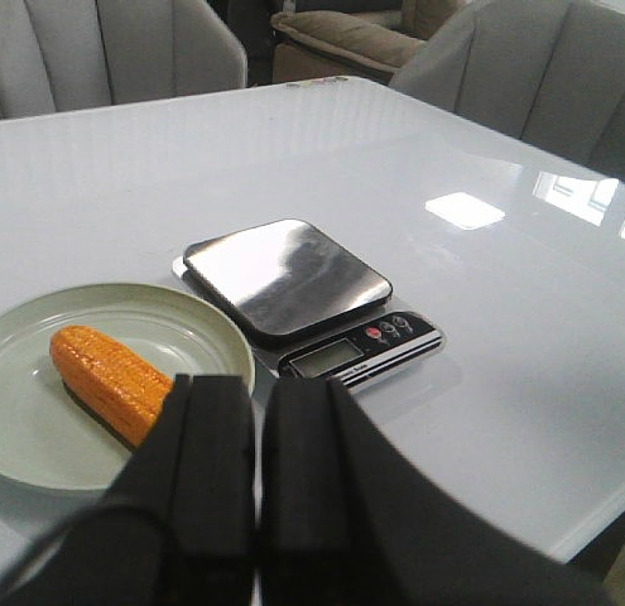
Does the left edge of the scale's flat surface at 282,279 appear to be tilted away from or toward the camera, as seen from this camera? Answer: toward the camera
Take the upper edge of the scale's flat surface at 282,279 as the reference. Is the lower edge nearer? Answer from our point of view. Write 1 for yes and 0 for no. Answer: 1
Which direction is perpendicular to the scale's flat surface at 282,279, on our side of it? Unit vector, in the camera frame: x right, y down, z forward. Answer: (0.14, -0.80, -0.58)
